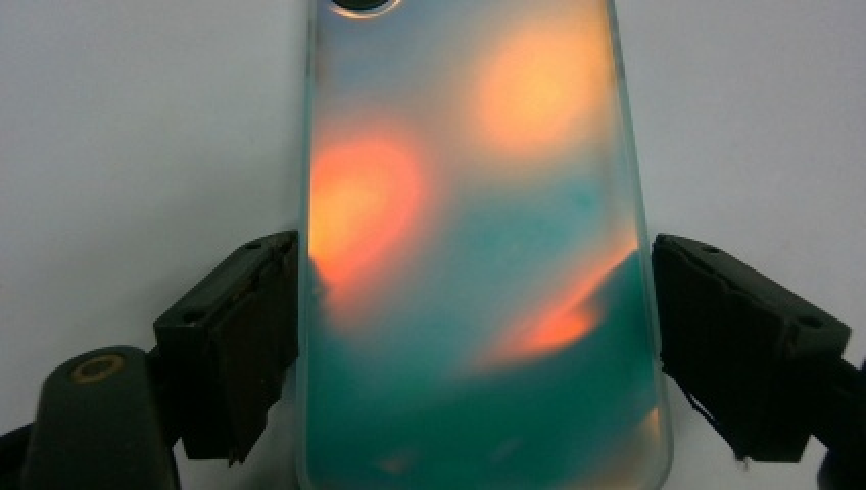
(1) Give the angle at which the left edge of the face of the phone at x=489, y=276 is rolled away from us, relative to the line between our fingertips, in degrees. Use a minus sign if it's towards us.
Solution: 4
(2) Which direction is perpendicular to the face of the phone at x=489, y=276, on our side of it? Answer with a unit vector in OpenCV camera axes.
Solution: (-0.07, -0.17, -0.98)
